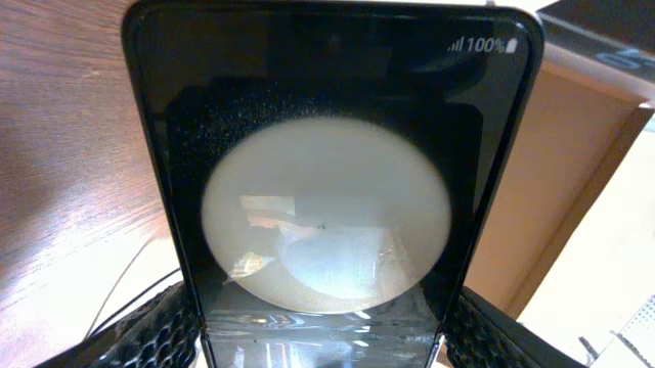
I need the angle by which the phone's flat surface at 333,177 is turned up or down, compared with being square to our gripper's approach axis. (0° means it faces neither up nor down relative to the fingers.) 2° down
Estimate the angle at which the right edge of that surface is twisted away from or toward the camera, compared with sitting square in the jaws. 0°
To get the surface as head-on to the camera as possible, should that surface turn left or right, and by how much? Turn it 1° left
